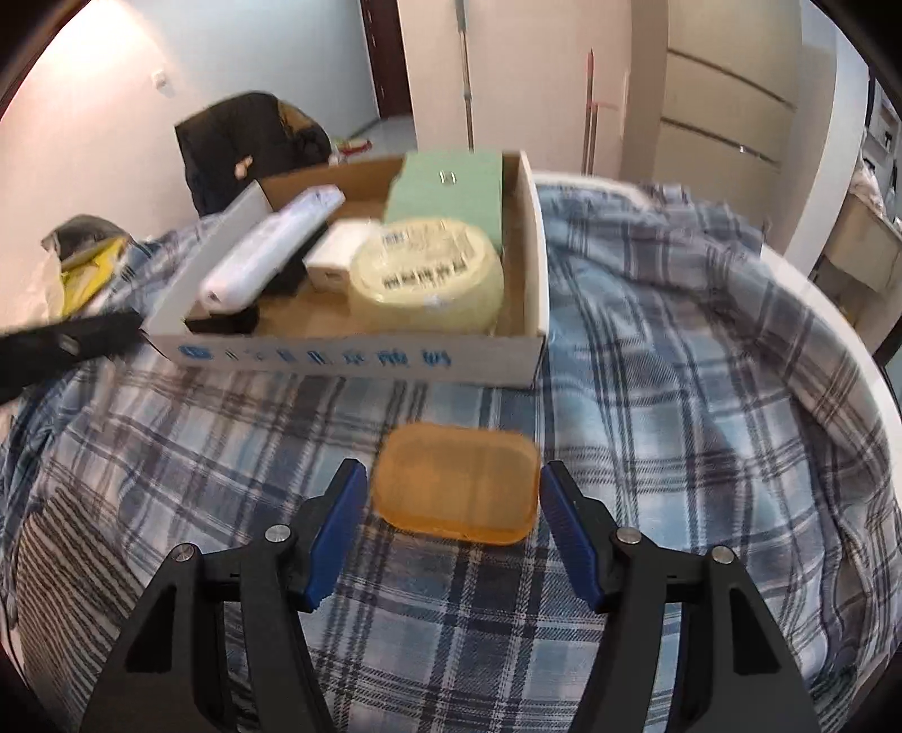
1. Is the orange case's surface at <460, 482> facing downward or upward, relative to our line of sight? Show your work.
Normal (right, down, forward): (-0.11, -0.51, -0.85)
Result: Upward
